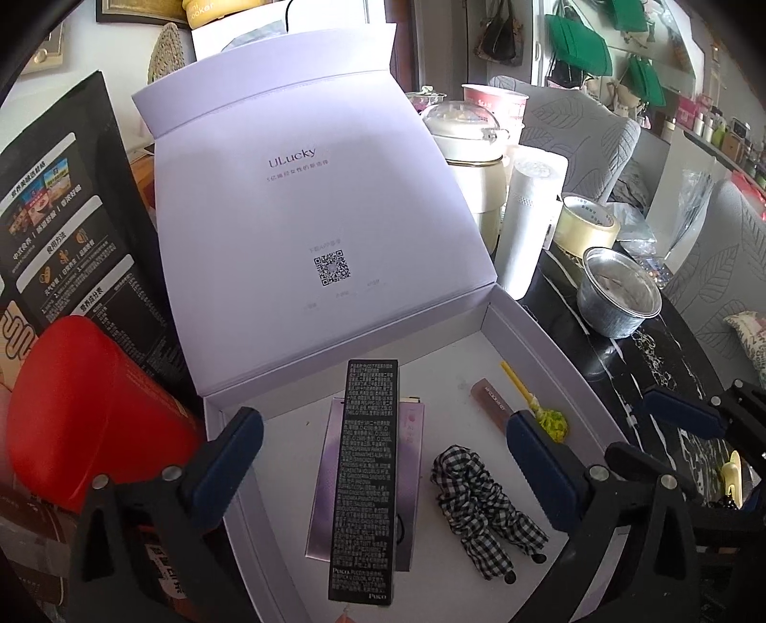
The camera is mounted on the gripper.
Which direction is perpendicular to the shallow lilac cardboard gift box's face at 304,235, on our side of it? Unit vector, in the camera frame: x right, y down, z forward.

[0.19, -0.10, -0.98]

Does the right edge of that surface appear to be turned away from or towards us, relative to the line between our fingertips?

Away from us

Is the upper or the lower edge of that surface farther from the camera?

The upper edge

